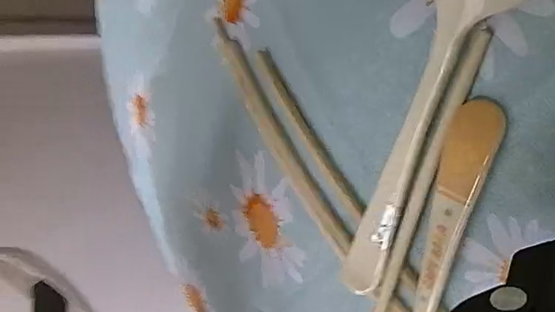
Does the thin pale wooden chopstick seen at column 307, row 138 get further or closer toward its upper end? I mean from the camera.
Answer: further
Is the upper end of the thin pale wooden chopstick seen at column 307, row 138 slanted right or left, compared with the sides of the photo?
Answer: left
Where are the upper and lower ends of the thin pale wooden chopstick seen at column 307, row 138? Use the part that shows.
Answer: column 257, row 50 and column 365, row 221
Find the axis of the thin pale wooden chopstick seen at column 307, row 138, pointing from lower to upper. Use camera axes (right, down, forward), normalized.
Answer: x=-0.49, y=-0.77, z=0.42
